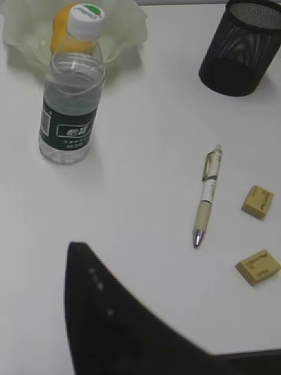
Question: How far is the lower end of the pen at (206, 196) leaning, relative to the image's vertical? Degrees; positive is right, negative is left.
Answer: -11

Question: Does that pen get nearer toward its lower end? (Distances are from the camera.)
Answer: yes

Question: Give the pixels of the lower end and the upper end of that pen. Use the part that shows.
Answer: (196, 248) and (216, 144)

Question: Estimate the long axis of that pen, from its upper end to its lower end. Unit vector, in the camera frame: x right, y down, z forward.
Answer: [-0.23, 0.72, -0.66]

